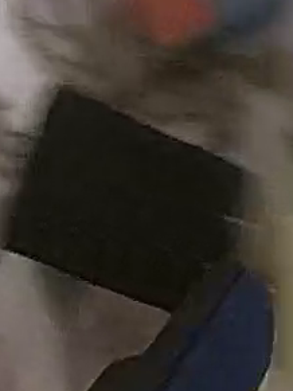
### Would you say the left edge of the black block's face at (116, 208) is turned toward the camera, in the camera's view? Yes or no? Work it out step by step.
Normal (right, down, forward): x=-0.25, y=-0.09, z=-0.96
Result: no

